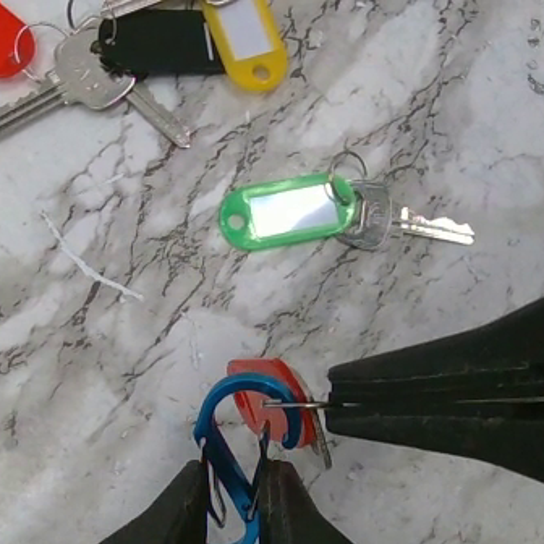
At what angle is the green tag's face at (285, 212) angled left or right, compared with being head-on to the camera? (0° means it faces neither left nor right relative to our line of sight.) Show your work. Normal (right, down, forward): (0.12, -0.20, -0.97)
Result: right by 8°
